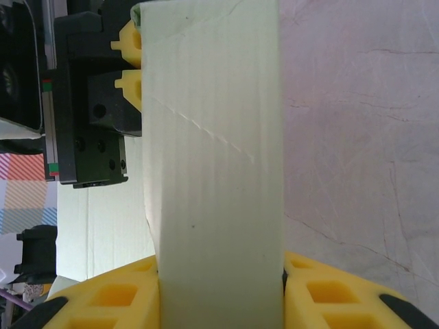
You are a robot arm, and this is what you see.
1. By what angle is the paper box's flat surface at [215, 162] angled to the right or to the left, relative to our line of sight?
to the left by 3°
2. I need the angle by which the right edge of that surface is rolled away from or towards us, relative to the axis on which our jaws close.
towards us by 2°
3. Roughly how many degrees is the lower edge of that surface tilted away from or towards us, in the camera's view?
towards us by 3°
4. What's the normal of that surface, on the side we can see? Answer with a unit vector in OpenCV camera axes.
x=-0.03, y=-0.04, z=-1.00
